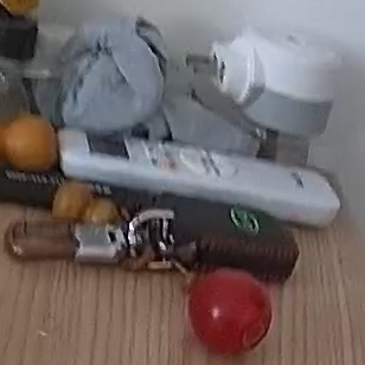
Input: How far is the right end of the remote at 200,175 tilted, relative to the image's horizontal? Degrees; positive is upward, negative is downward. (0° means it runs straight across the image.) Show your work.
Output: Ends: right 341,203; left 57,152
Result: -10
